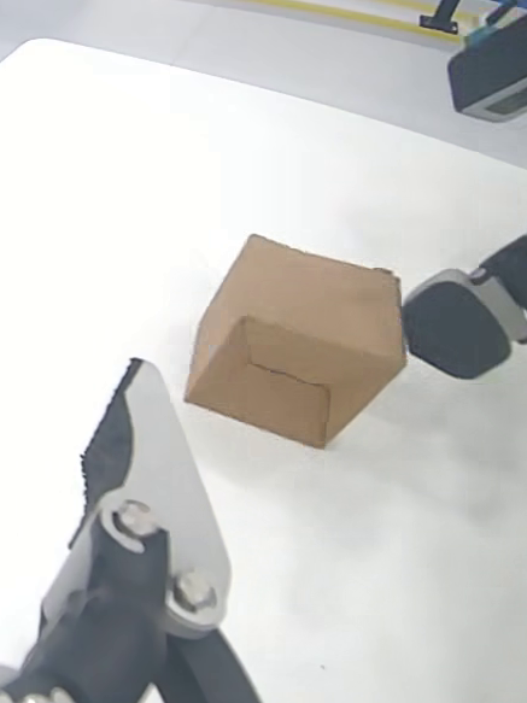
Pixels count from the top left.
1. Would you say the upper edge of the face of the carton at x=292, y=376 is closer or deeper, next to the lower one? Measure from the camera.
closer
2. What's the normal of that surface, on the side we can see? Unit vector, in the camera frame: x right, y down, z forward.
(-0.06, 0.66, -0.75)
